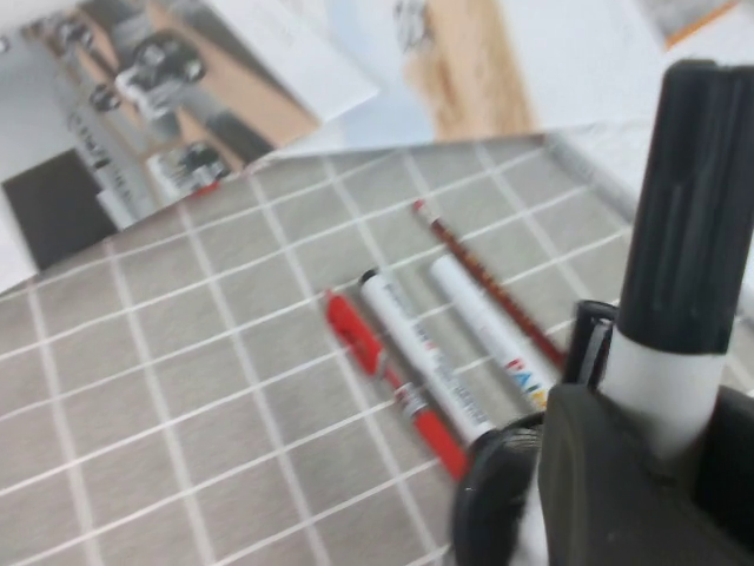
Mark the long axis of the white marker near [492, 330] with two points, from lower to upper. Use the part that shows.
[549, 404] and [437, 259]

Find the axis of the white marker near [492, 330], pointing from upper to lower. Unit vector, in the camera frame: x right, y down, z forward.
[0.50, 0.72, -0.49]

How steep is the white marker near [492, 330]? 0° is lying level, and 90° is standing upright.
0 deg

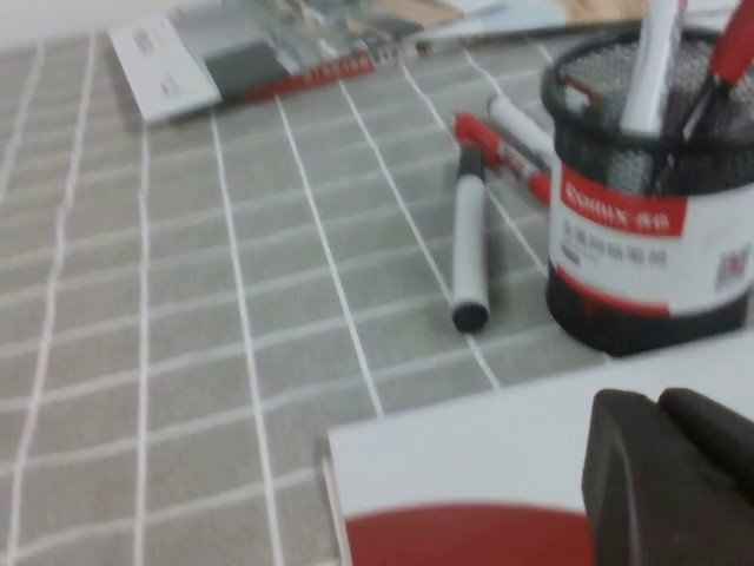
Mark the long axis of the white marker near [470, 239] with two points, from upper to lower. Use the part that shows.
[469, 145] and [470, 332]

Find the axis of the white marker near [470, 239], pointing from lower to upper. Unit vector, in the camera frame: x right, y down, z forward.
[0.09, -0.64, 0.76]

